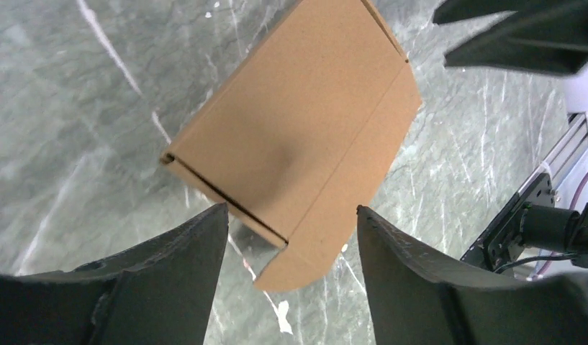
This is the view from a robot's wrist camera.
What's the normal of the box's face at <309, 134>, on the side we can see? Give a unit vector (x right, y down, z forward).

x=0.48, y=0.06, z=-0.87

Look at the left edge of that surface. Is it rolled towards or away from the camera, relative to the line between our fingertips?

Towards the camera.

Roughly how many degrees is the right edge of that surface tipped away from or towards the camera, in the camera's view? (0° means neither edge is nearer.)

Away from the camera by 32 degrees.

